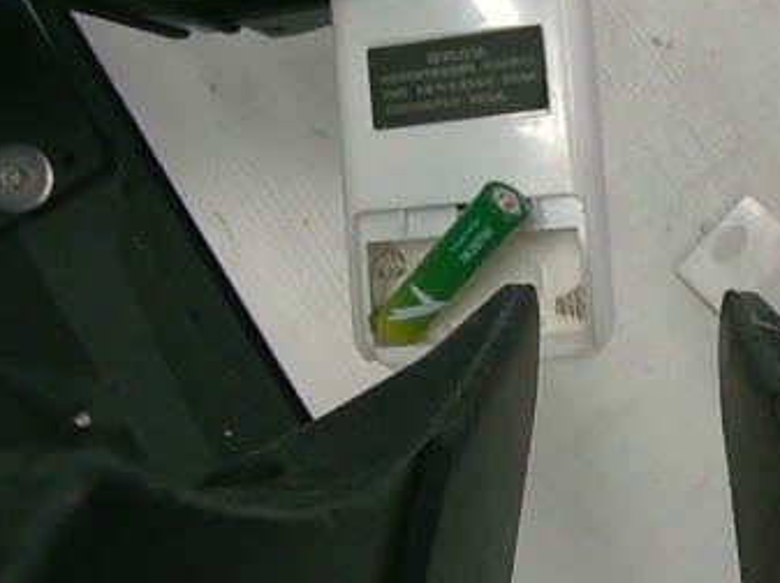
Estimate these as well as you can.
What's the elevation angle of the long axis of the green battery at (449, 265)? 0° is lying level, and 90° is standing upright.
20 degrees
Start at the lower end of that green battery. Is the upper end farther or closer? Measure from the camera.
closer
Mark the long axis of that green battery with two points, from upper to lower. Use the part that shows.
(515, 189) and (380, 345)
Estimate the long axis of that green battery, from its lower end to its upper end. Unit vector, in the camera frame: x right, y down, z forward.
x=0.55, y=-0.67, z=-0.50
